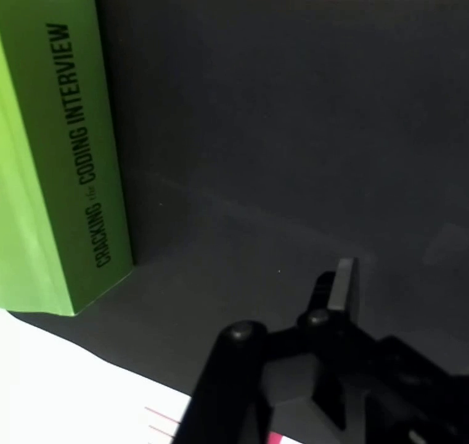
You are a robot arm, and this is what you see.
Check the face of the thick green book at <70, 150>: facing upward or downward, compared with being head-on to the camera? Downward.
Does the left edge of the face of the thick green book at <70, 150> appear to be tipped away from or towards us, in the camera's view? Towards us.
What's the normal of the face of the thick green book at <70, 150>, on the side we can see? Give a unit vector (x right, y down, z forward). x=0.85, y=0.29, z=-0.44
